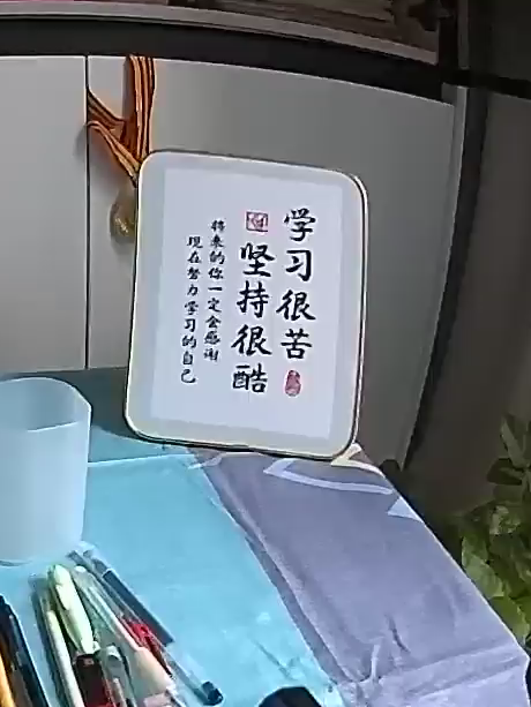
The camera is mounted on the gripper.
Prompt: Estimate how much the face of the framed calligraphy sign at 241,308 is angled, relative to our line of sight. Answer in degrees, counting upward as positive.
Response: 7

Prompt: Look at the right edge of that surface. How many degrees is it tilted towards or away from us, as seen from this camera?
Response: away by 7 deg

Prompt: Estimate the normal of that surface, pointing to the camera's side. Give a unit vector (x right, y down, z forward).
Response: x=0.15, y=-0.06, z=-0.99

